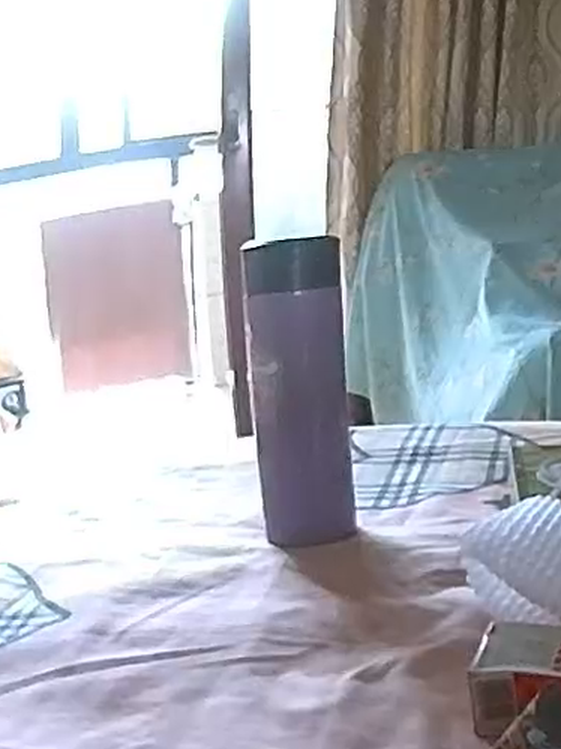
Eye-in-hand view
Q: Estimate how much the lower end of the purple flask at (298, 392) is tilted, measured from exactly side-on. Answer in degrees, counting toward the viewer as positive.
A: -6
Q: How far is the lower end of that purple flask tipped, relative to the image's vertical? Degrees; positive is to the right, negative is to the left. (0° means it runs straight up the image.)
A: 5
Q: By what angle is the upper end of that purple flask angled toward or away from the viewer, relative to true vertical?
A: Away from the viewer by 6 degrees
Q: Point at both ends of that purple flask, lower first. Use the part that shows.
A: (314, 548) and (287, 237)
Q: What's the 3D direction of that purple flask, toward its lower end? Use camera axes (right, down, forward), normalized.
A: [0.11, 0.99, 0.08]
